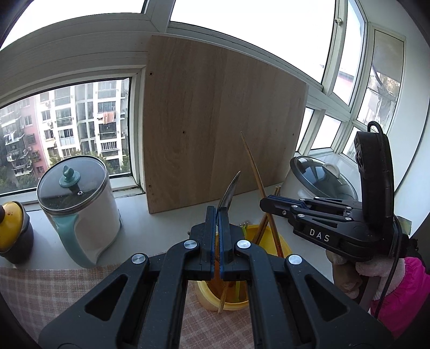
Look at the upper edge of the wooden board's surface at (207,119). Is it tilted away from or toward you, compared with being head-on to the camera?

Toward.

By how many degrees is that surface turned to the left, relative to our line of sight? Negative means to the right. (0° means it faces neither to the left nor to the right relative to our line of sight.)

-28

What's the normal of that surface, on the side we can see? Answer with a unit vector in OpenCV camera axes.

(0.50, 0.45, -0.74)

